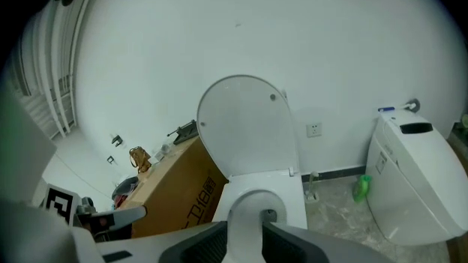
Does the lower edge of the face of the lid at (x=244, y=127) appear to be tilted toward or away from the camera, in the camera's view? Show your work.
Normal (right, down, forward): [-0.32, 0.36, -0.88]
Result: Away from the camera
